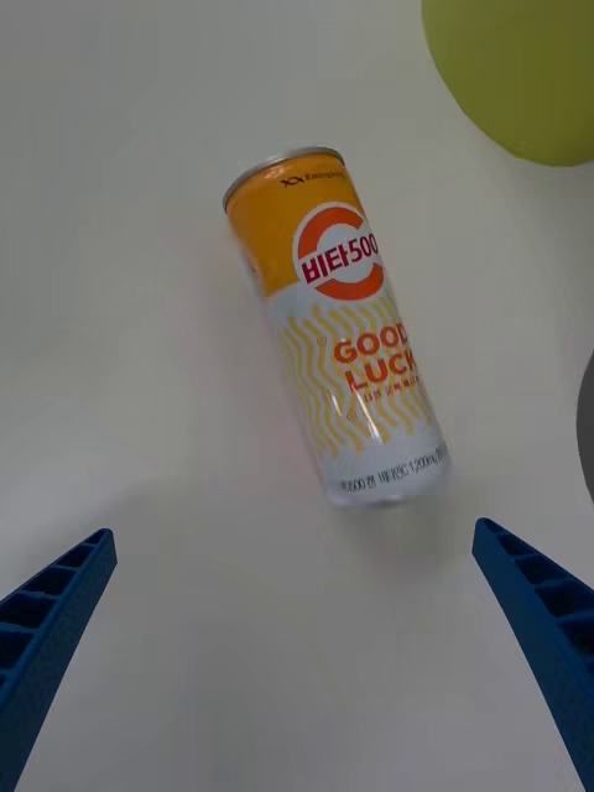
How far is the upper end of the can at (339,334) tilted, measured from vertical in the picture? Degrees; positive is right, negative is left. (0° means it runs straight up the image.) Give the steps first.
Ends: upper (280,154); lower (393,502)
Result: -18
